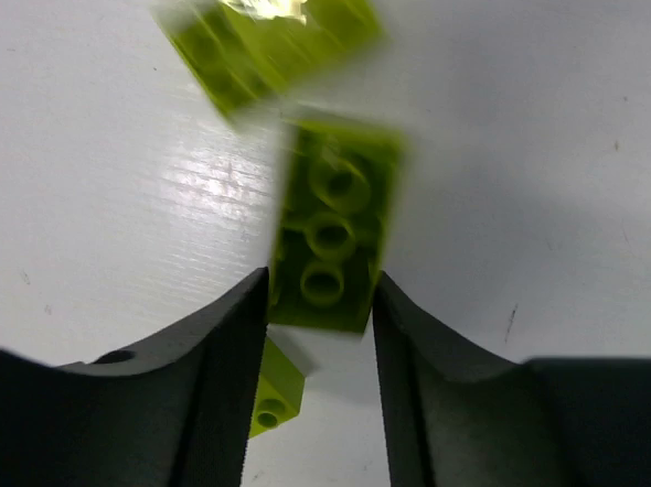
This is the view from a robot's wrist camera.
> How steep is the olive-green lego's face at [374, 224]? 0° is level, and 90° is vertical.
7°
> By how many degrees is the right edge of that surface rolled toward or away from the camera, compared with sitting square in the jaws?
2° away from the camera
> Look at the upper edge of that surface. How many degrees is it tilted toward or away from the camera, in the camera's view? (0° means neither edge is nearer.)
20° toward the camera
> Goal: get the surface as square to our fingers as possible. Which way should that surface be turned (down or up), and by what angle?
turn it 31° down
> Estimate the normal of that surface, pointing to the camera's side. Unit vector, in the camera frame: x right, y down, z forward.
(0.01, 0.37, -0.93)
